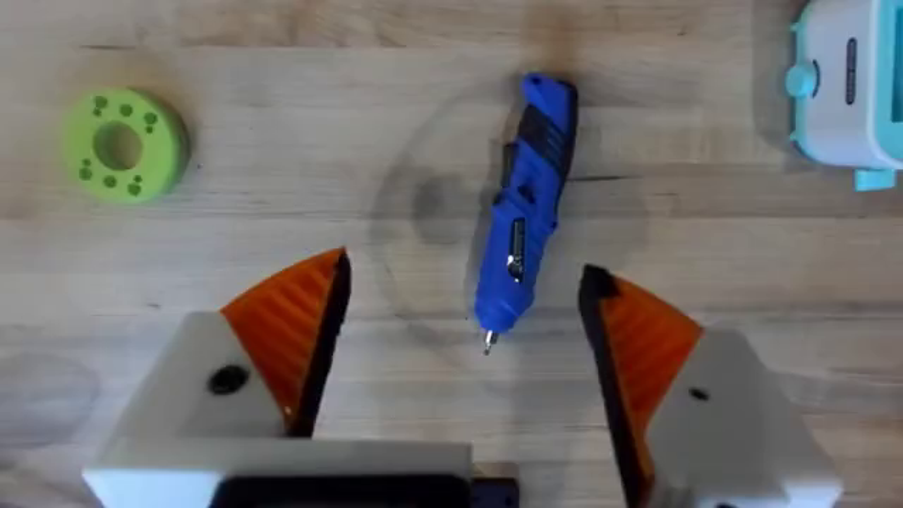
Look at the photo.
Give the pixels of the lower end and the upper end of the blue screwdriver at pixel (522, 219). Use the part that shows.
(484, 354) and (561, 78)

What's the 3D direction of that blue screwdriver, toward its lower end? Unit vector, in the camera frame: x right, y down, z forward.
[-0.25, 0.96, 0.14]

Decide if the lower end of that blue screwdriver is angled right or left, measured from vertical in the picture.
left

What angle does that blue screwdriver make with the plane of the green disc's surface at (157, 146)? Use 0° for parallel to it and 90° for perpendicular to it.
3 degrees

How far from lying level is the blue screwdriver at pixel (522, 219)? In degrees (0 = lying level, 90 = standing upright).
3 degrees

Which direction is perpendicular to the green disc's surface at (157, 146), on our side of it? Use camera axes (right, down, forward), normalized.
[0.00, 0.19, -0.98]

